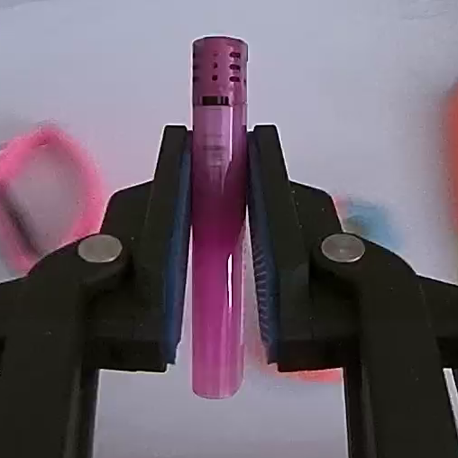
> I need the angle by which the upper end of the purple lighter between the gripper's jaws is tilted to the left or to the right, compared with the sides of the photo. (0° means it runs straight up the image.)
to the right by 1°
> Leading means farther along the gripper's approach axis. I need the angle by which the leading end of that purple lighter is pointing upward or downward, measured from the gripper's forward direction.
upward by 66°
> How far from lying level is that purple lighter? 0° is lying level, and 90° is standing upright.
20°
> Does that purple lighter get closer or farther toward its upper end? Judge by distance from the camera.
closer
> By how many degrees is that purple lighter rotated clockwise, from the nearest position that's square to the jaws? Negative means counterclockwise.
1
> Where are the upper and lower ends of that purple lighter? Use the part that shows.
221,37 and 215,397
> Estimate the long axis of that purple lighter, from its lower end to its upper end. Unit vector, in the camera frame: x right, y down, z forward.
[0.02, -0.97, -0.26]
